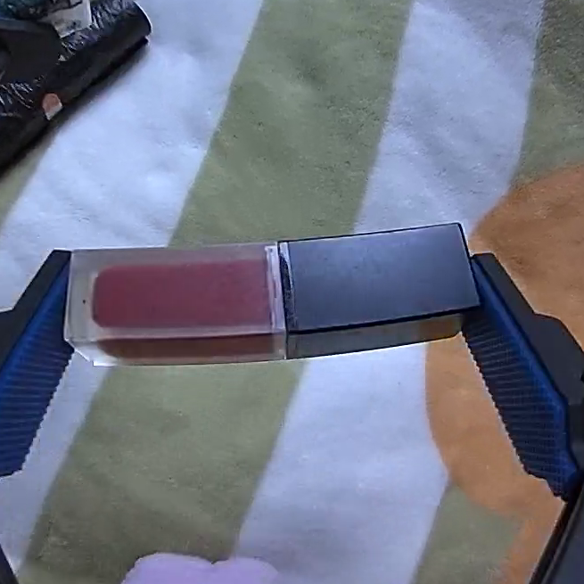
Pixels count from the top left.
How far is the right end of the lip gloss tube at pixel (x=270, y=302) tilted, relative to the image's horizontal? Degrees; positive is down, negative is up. -5
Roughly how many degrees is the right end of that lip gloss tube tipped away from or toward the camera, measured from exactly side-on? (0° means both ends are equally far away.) 2° away from the camera
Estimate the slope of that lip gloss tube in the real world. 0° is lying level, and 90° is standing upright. 2°
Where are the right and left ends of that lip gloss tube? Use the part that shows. (x=475, y=276) and (x=64, y=310)
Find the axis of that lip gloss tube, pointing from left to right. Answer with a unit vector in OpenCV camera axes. x=0.99, y=-0.09, z=0.06
